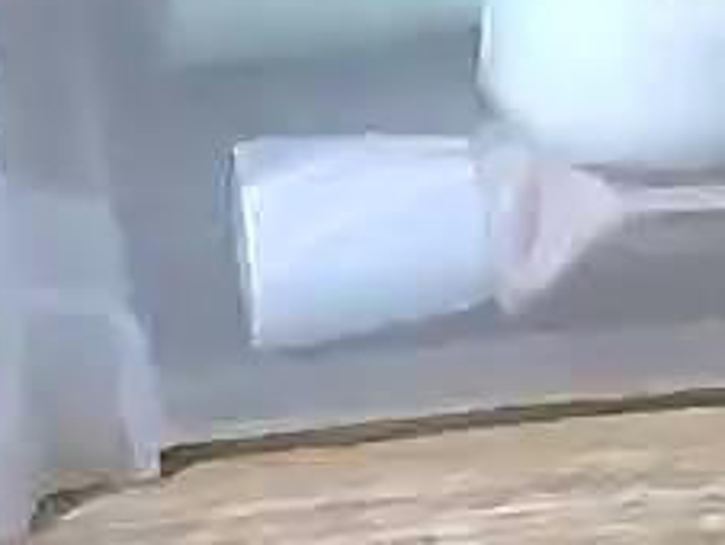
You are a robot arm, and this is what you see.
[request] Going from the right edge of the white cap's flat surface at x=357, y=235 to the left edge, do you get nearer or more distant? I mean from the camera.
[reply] nearer
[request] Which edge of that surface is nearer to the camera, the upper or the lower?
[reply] the upper edge
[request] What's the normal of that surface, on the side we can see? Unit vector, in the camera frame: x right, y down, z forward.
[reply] [0.20, 0.58, -0.79]
